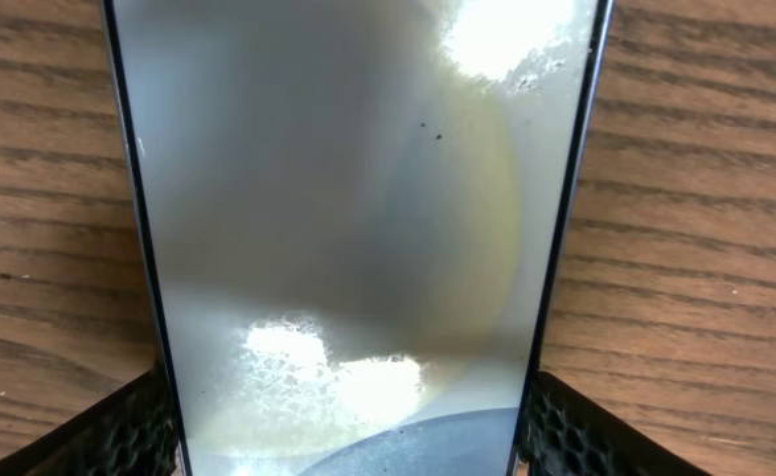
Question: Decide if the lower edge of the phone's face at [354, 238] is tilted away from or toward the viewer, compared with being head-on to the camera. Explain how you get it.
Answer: Normal (right, down, forward): (0.07, 0.36, -0.93)
Result: Away from the viewer

